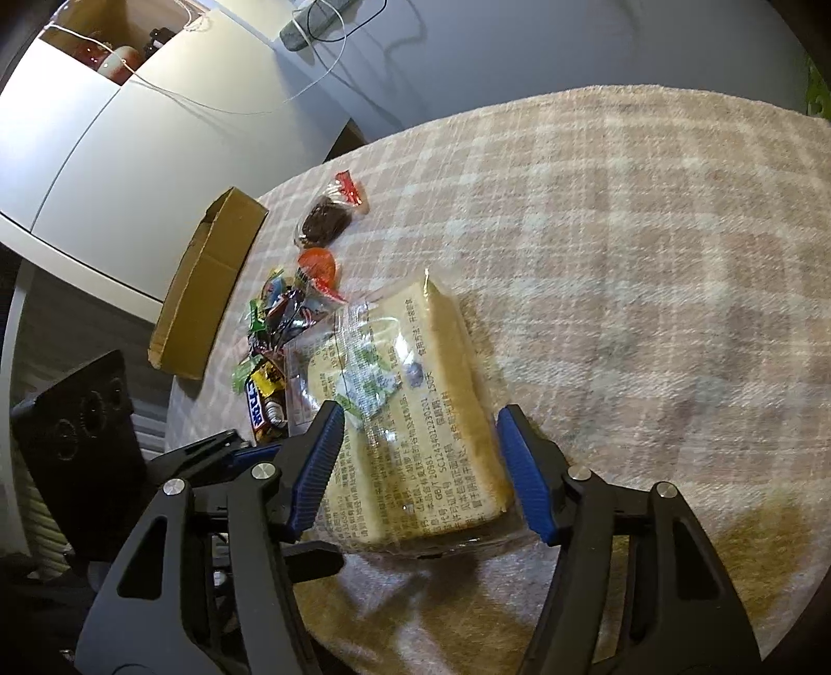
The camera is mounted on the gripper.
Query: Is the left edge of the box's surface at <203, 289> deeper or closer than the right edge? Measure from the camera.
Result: Closer.
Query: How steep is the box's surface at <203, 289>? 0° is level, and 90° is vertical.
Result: 85 degrees.
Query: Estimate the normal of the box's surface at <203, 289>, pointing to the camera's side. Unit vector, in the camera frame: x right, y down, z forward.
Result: x=0.83, y=0.10, z=-0.55
